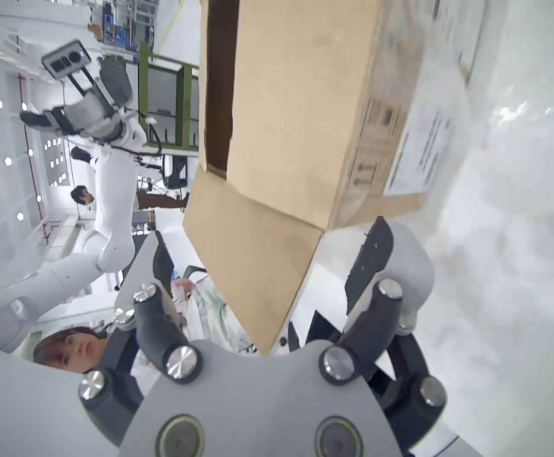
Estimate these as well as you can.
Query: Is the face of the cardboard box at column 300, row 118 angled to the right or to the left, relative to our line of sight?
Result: Left
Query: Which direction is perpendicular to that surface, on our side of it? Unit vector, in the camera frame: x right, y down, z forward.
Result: (-0.74, 0.19, -0.64)
